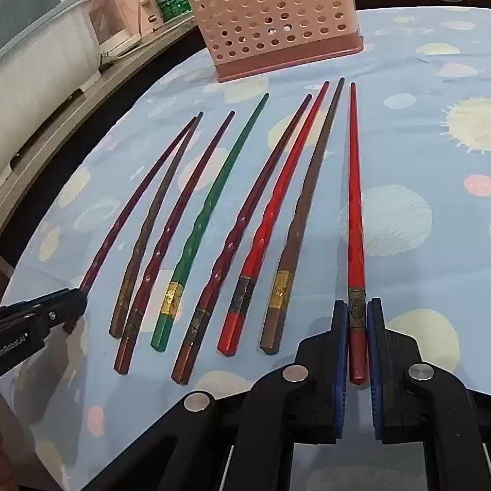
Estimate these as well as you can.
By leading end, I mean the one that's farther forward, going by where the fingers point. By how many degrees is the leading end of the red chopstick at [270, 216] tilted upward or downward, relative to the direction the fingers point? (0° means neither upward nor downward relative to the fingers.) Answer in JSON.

{"direction": "up", "degrees": 39}

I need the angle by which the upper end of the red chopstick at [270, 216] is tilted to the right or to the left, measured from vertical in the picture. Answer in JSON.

{"direction": "right", "degrees": 21}

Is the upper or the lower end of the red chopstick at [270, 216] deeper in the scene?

Upper

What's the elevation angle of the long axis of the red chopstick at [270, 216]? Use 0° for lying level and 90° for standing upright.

0°

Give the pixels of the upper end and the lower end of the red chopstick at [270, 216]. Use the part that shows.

[327, 81] and [225, 355]

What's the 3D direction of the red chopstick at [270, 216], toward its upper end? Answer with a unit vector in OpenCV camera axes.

(0.32, -0.82, 0.47)

